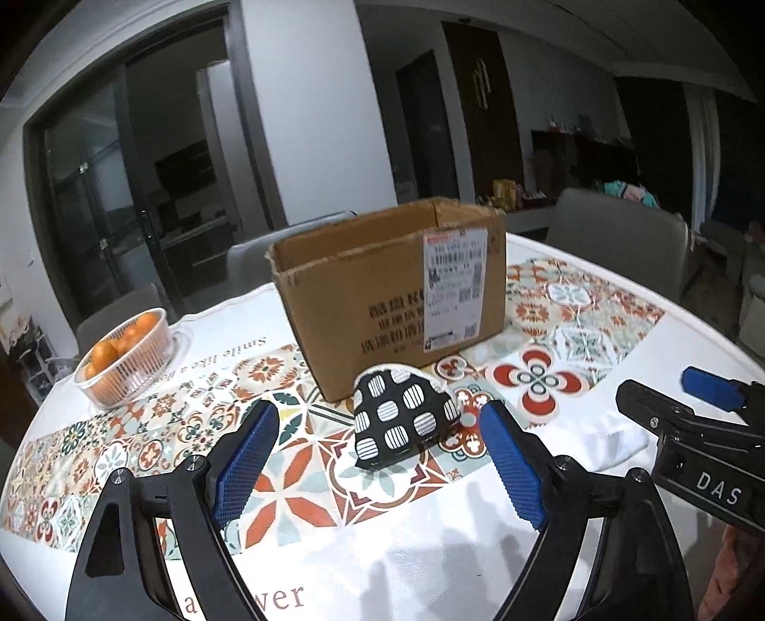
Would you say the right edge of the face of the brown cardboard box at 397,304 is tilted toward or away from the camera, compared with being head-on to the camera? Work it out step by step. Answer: Normal (right, down, forward): (0.36, 0.42, -0.83)
Result: Away from the camera
